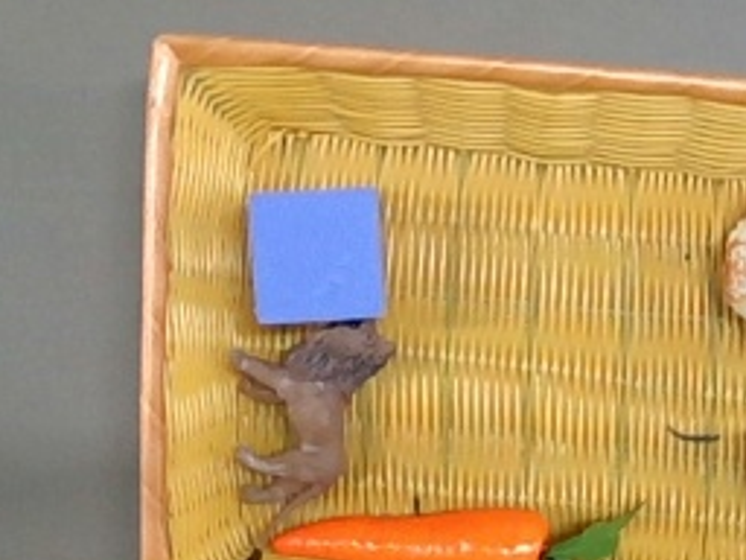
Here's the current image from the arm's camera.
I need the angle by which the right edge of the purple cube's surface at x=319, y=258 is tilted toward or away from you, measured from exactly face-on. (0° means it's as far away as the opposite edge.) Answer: Toward by 6 degrees
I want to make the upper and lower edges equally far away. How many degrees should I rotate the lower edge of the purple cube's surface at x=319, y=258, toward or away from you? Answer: Turn it away from me by 1 degree
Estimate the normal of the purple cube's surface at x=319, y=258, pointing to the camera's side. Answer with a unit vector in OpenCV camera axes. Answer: x=-0.05, y=0.00, z=-1.00
